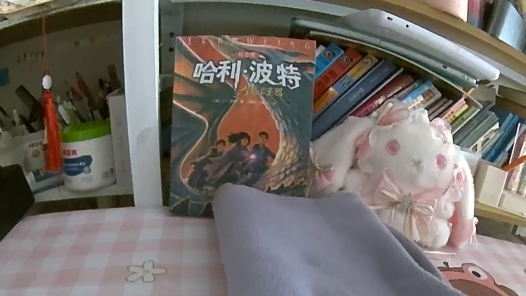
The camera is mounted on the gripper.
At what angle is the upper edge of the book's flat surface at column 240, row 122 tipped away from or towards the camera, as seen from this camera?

6 degrees away

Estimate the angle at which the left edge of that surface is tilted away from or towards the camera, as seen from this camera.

6 degrees away

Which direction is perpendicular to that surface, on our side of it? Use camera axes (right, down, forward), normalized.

[-0.05, -0.03, -1.00]

